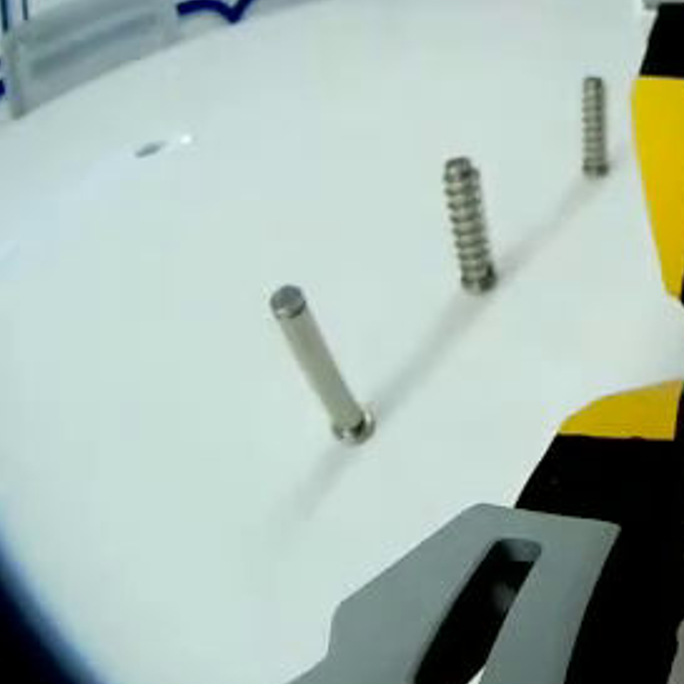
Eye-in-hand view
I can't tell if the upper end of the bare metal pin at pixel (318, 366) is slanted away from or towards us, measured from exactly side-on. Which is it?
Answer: Towards.
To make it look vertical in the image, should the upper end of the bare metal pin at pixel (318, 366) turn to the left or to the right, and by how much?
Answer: Turn it 28 deg right.
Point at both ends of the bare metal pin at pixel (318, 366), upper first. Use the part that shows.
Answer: (281, 287) and (362, 441)
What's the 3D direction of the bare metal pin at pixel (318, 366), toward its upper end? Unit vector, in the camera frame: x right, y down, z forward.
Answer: [-0.31, -0.70, -0.65]
